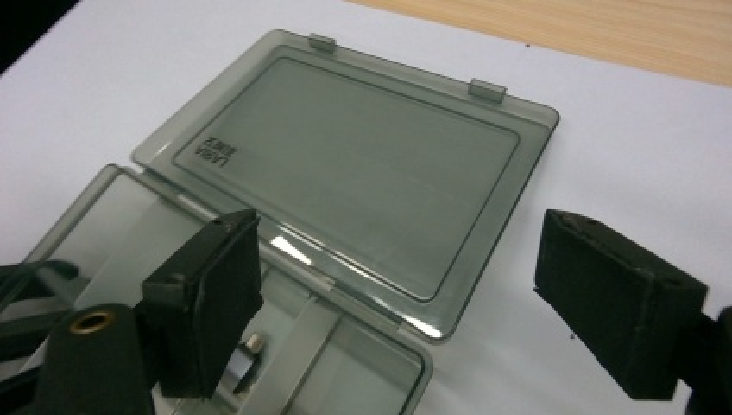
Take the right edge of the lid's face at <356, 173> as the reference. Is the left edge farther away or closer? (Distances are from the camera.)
farther away
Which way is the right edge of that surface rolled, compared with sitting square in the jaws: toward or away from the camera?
toward
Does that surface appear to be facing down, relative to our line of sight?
no
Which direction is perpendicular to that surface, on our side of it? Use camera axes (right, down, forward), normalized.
[-0.21, -0.40, -0.89]
